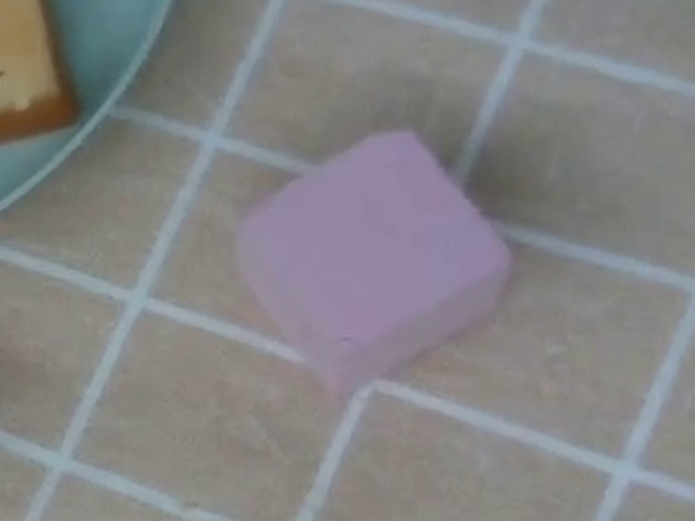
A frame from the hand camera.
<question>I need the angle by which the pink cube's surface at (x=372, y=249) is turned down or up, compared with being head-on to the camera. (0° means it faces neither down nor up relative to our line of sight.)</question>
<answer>Up by 19°.</answer>
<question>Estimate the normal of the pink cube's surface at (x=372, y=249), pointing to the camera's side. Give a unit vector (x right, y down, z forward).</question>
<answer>x=0.04, y=-0.33, z=-0.94</answer>
